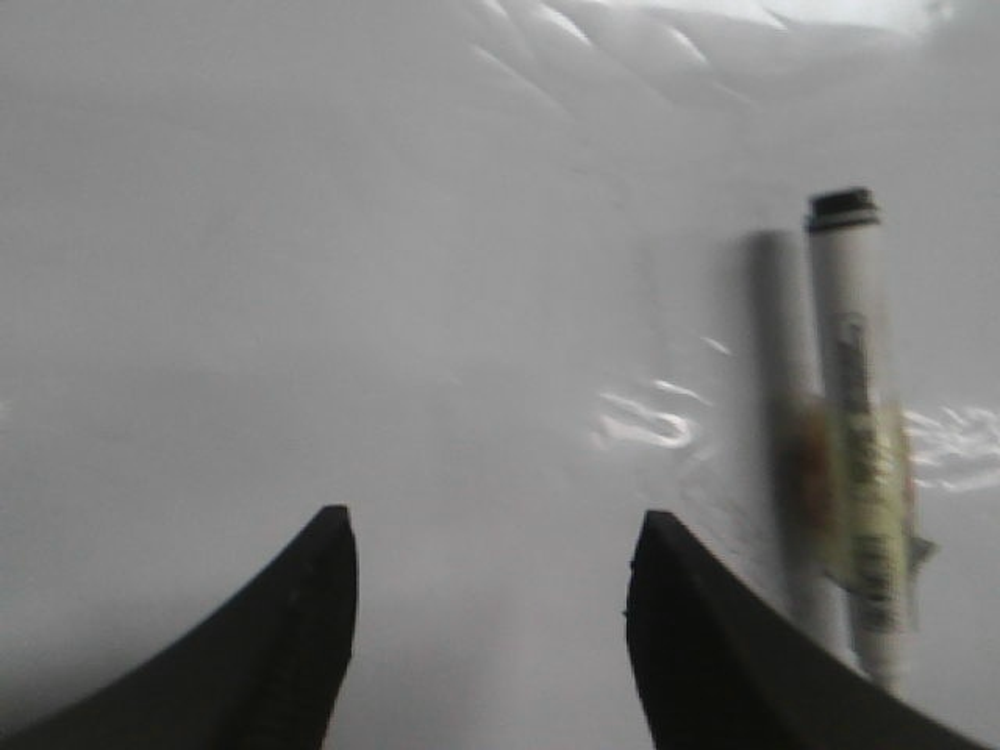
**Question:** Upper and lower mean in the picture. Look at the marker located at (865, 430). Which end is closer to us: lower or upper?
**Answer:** upper

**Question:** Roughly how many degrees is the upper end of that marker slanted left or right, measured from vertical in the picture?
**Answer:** 6 degrees left

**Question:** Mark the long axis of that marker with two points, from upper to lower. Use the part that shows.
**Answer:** (841, 190) and (891, 691)

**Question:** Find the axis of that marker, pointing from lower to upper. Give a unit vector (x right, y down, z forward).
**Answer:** x=-0.14, y=-0.98, z=-0.14

